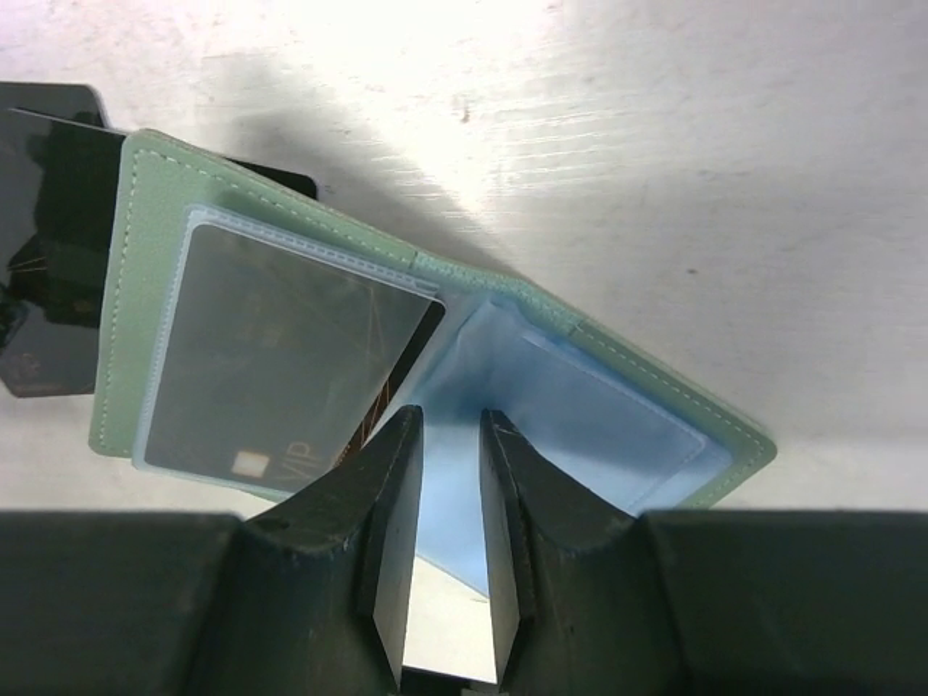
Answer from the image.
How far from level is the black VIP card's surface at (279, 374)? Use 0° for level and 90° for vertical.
20 degrees
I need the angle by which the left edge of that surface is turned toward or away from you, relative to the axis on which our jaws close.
Toward by 3 degrees
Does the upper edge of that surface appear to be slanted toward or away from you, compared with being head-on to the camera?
Toward
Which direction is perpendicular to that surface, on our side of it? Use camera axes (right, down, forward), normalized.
(0.06, 0.66, -0.74)
